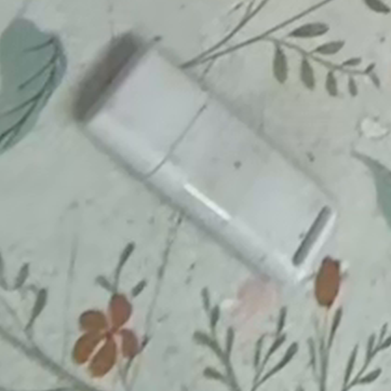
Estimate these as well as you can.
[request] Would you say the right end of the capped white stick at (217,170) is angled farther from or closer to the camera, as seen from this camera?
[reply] Farther
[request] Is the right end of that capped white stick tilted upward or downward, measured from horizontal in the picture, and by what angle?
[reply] 39 degrees down
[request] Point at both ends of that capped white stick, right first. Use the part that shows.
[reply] (325,259) and (105,79)
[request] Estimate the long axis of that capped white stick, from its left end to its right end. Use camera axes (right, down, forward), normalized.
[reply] (0.74, 0.62, 0.27)
